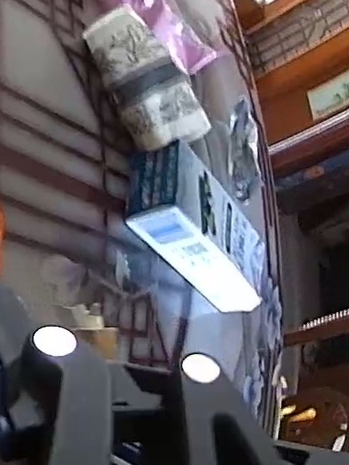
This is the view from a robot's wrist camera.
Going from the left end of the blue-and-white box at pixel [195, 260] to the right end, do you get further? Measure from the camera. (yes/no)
Yes.
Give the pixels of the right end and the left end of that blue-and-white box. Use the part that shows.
[250, 316] and [137, 205]
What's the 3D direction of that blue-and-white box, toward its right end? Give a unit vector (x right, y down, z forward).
(0.50, 0.45, 0.74)
